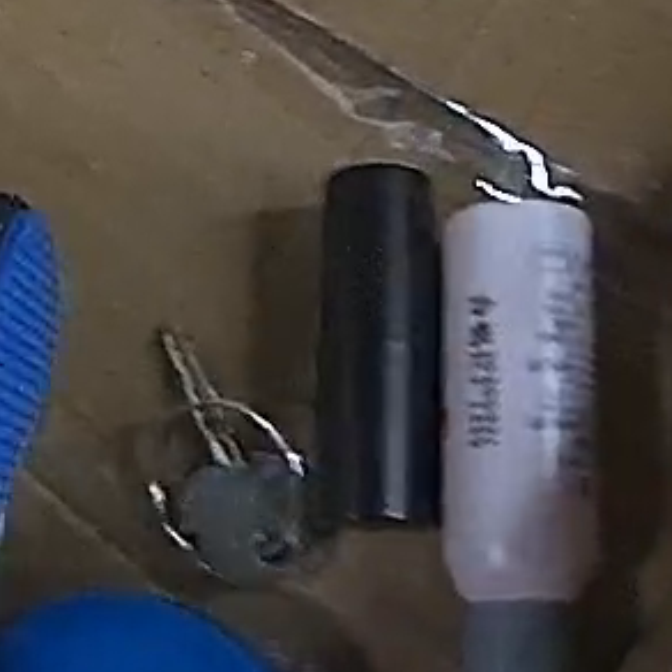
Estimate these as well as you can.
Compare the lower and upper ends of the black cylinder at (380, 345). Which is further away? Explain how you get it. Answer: Ends: lower (375, 524); upper (386, 164)
Axis, upper to lower (right, down, forward): [-0.04, 0.97, -0.24]
Result: the upper end
